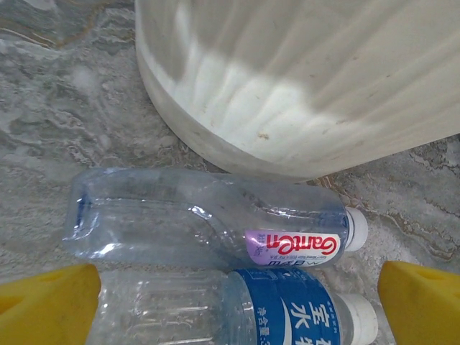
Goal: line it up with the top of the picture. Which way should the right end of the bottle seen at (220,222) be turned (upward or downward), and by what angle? turn it 4° up
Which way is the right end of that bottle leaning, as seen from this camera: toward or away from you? away
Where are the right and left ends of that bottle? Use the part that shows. (367,231) and (67,212)
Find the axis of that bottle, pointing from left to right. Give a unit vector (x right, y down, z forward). [0.96, 0.11, 0.25]
